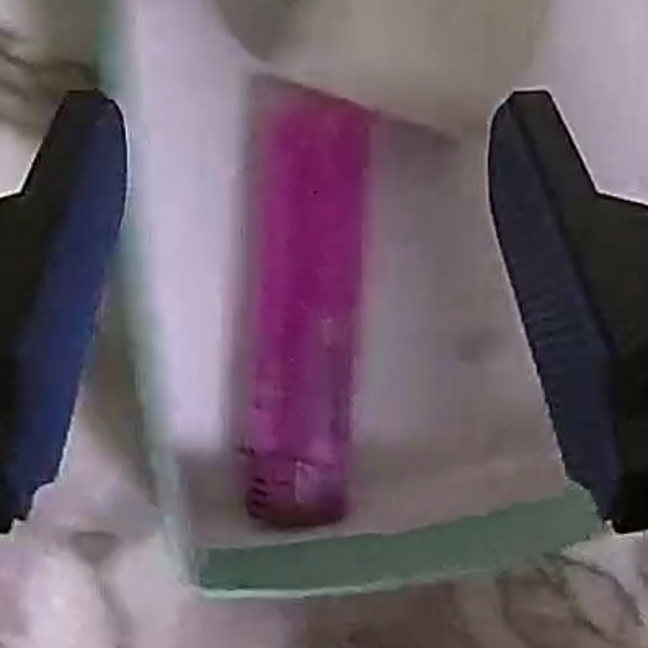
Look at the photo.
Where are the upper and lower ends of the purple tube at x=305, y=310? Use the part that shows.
x=316, y=87 and x=292, y=530
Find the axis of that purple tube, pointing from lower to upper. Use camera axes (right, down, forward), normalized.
[0.05, -0.98, -0.17]
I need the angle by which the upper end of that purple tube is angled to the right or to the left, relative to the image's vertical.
3° to the right
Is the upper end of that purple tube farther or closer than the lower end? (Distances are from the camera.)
closer
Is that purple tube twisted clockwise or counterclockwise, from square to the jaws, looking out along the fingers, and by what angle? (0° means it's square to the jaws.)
3° clockwise
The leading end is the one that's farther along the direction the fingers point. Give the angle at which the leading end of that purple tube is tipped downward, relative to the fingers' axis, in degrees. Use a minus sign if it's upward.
-58
